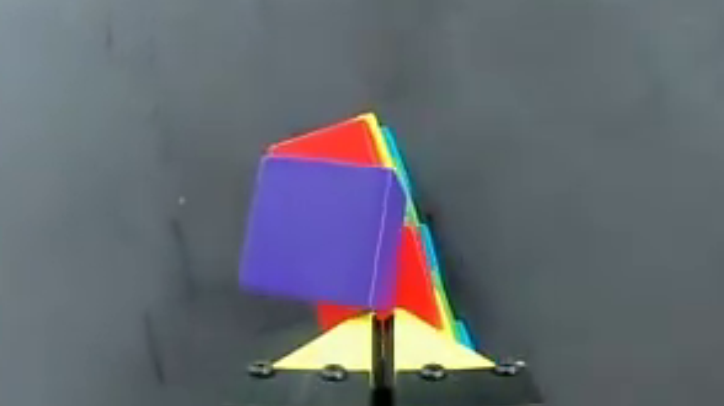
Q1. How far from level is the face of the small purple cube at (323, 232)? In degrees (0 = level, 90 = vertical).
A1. 2 deg

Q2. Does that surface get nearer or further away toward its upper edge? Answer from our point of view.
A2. Further away

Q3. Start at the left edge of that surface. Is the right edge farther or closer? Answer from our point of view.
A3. Closer

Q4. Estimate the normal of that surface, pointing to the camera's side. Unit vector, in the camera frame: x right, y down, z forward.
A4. x=-0.15, y=-0.23, z=-0.96

